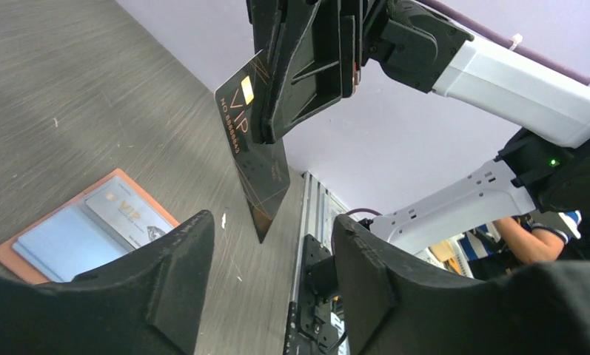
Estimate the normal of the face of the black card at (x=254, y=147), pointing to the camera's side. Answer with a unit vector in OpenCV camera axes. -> x=0.94, y=0.05, z=-0.34
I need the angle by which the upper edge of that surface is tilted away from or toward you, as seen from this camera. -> 1 degree toward
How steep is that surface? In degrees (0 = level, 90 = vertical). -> 36 degrees
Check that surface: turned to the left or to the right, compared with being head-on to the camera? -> right
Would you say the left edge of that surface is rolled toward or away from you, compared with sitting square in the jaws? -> toward
